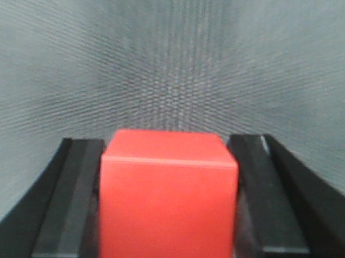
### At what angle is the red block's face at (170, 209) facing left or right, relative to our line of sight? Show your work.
Normal (right, down, forward): x=0.00, y=0.33, z=-0.95
Result: Left by 1 degree

